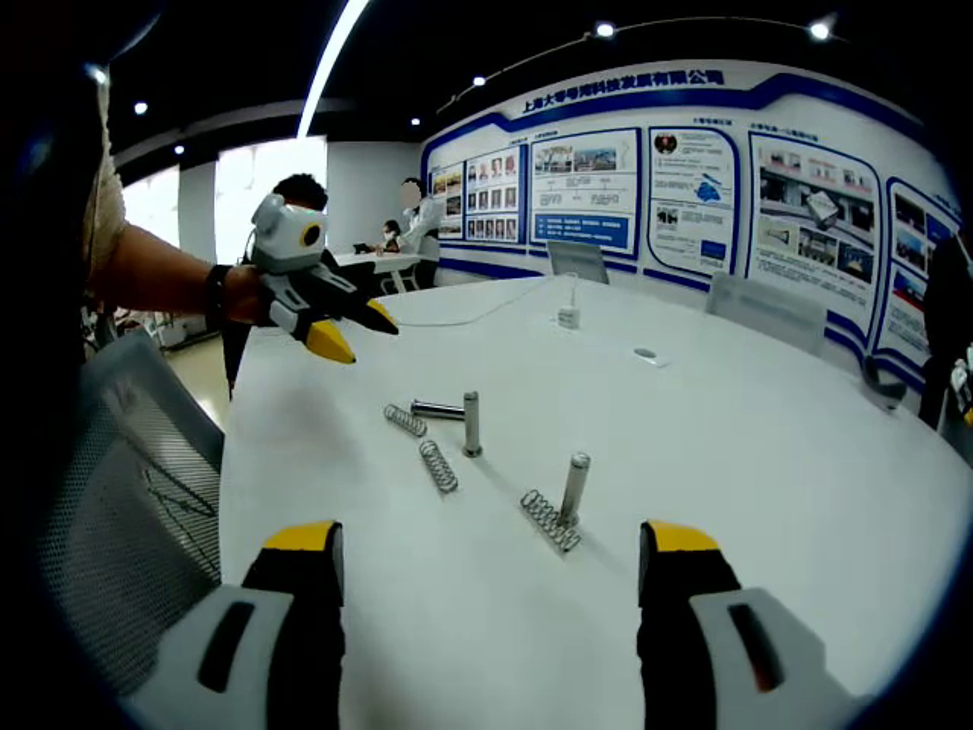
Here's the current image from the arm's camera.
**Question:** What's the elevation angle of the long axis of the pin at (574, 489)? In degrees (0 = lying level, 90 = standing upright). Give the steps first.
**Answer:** Ends: upper (582, 453); lower (565, 526)
Axis, lower to upper (right, down, forward): x=0.00, y=-0.92, z=-0.40
Up: x=0.01, y=-0.91, z=-0.40
Result: 89°

